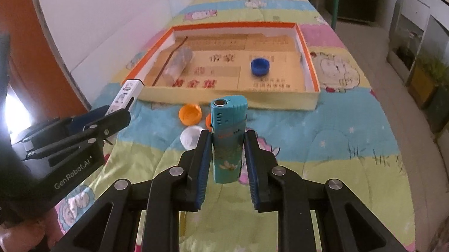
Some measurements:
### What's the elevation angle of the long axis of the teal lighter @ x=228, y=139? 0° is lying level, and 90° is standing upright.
67 degrees

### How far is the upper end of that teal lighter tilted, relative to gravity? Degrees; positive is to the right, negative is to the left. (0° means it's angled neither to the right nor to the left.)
11

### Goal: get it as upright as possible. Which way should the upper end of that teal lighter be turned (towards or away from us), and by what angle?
turn it 20 degrees towards us

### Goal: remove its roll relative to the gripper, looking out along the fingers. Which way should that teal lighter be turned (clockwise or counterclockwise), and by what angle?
turn it 1 degree counterclockwise

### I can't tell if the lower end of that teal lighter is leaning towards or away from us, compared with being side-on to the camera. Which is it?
away from us

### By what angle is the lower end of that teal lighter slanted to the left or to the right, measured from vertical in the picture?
2 degrees to the left

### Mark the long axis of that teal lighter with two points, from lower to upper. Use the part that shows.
x=227, y=183 and x=230, y=94

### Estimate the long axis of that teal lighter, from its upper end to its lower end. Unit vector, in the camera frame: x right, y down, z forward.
x=-0.01, y=0.85, z=0.52

